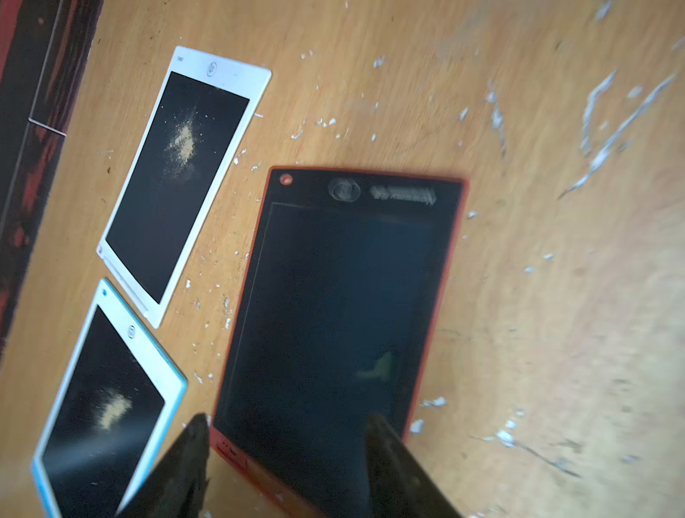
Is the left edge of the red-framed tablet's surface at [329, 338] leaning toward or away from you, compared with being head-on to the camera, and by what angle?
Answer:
away from me by 21 degrees
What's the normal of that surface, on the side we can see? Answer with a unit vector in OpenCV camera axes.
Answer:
(-0.32, -0.11, -0.94)
